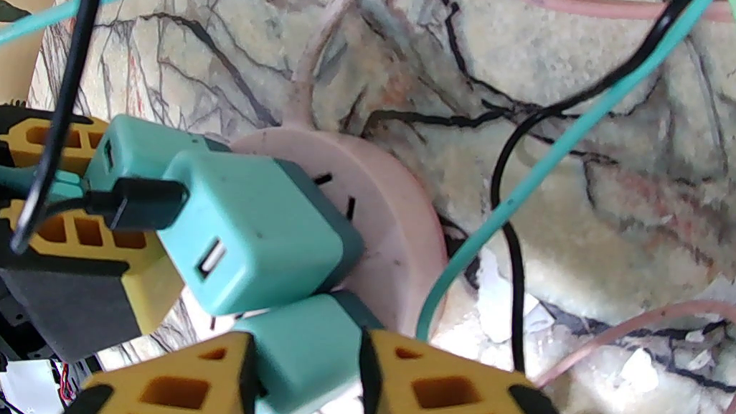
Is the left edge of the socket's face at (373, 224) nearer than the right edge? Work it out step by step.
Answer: Normal (right, down, forward): [-0.50, 0.00, -0.87]
Result: no
